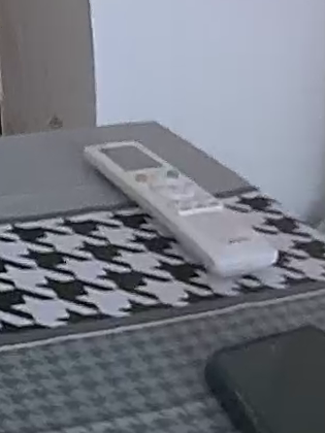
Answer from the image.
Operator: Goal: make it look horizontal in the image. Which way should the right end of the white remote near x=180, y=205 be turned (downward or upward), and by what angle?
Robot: turn it upward by 39°
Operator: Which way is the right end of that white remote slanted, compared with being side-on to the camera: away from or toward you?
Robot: toward me
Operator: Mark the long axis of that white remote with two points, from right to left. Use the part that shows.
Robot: x=265, y=277 and x=91, y=138
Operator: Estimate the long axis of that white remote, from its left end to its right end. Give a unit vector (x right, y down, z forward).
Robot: x=0.51, y=0.40, z=-0.76
